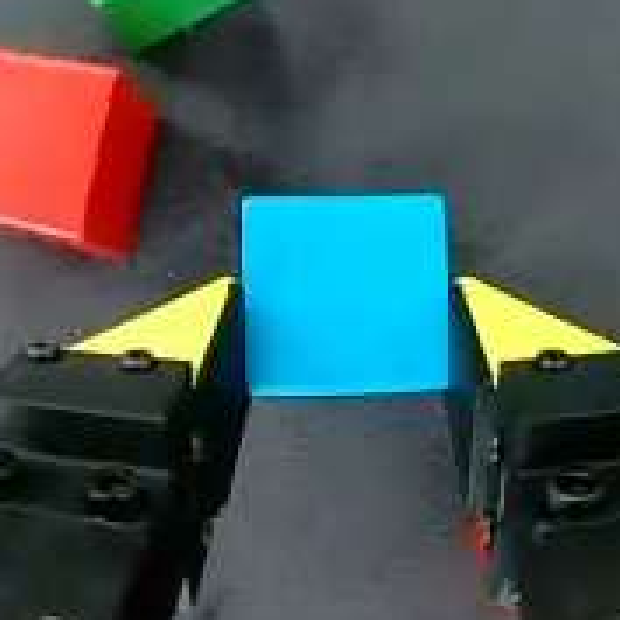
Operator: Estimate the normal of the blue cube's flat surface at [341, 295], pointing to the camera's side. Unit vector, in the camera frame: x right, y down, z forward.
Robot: [-0.03, -0.01, -1.00]
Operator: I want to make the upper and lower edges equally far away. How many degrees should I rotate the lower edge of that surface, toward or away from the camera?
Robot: turn it 2 degrees away from the camera
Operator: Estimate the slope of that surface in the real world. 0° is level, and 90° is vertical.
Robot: 2 degrees
